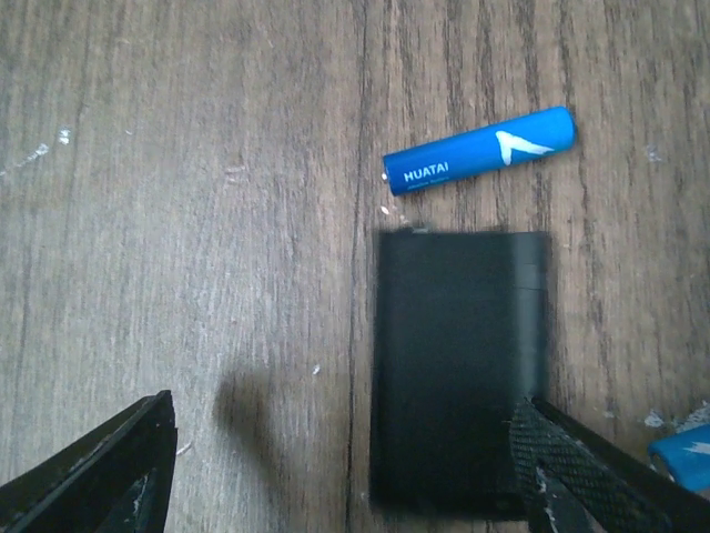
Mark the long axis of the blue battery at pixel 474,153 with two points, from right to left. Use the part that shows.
573,124 and 386,178
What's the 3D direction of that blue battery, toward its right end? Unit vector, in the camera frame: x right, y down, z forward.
(0.96, -0.26, -0.12)
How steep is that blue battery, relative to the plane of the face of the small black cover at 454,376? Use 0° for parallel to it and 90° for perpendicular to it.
1 degree
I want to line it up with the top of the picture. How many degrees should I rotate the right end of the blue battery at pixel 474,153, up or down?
turn it down by 16 degrees
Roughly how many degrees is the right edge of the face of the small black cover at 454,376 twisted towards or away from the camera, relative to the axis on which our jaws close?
towards by 9 degrees
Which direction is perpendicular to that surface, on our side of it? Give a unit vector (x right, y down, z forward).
(-0.16, -0.09, -0.98)
